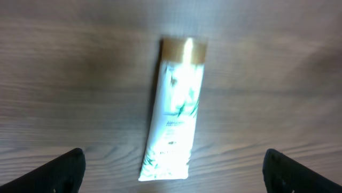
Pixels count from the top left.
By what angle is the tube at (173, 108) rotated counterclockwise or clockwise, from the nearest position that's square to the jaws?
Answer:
5° clockwise
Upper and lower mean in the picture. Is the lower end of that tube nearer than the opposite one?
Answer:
no
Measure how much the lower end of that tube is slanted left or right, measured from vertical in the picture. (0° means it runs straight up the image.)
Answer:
7° left
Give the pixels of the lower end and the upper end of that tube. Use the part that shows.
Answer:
(164, 184) and (182, 36)
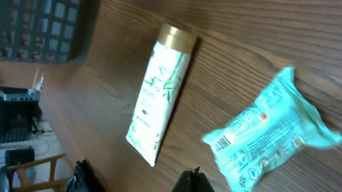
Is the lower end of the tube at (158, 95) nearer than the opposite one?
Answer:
no
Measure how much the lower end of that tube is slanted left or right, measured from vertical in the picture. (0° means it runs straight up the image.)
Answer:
18° left
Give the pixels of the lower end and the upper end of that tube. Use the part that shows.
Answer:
(136, 162) and (180, 27)
